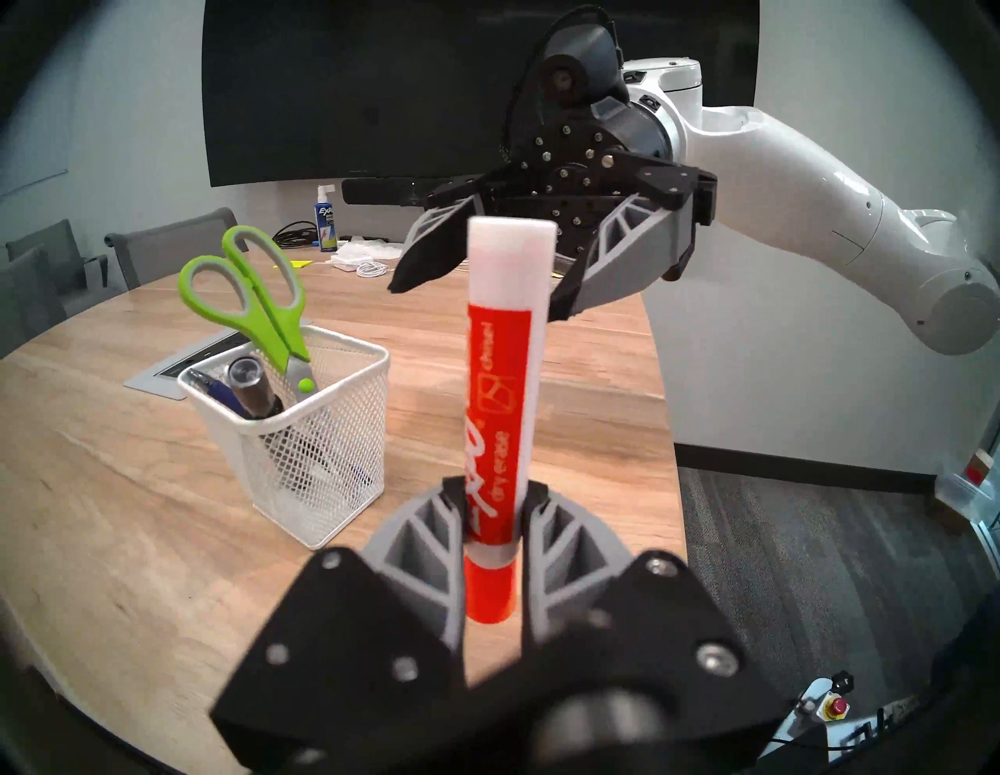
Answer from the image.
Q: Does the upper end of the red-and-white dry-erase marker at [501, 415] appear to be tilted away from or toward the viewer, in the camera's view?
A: toward
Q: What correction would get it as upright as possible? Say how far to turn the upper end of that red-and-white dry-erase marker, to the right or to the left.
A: 0°
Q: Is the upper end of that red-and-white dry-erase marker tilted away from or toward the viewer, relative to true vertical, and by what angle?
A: away by 7°
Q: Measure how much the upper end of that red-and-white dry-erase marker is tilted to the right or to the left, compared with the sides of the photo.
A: right by 4°
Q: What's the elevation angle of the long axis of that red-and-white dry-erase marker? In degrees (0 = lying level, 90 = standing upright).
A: 83°
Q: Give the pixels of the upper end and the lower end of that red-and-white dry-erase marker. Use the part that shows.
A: [515, 218] and [487, 623]
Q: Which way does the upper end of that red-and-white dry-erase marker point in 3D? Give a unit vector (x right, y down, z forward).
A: [0.06, -0.92, -0.39]
